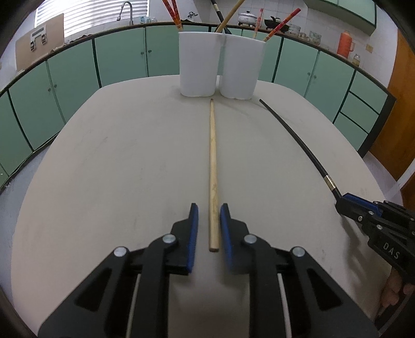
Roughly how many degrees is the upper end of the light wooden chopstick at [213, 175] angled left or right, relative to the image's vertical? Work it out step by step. Ends: upper [212, 98]; lower [213, 252]
Result: 1 degree left.
